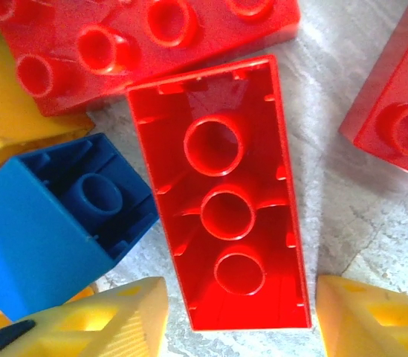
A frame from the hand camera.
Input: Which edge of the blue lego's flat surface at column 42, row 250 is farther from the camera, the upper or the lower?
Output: The lower edge.
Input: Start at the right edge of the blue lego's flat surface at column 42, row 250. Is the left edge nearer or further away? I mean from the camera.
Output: Further away.
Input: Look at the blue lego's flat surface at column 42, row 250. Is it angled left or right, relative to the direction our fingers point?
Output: Left.
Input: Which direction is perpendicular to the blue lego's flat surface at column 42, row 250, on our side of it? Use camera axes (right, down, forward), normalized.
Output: (-0.27, 0.28, -0.92)
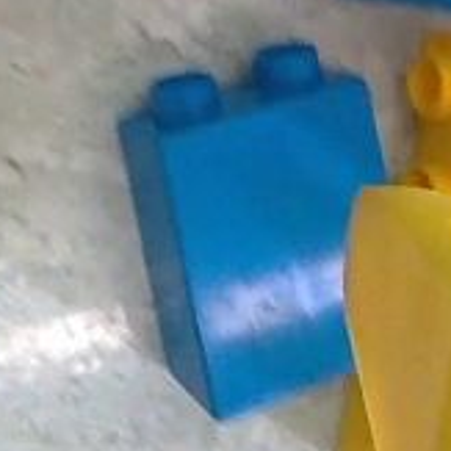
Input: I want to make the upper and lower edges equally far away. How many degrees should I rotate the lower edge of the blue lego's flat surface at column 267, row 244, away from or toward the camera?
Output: Turn it 16° toward the camera.
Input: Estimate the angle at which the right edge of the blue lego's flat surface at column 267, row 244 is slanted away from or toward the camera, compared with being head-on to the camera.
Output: 26° away from the camera.
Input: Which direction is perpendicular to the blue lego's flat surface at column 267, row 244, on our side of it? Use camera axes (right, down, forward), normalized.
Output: (0.40, 0.23, -0.89)
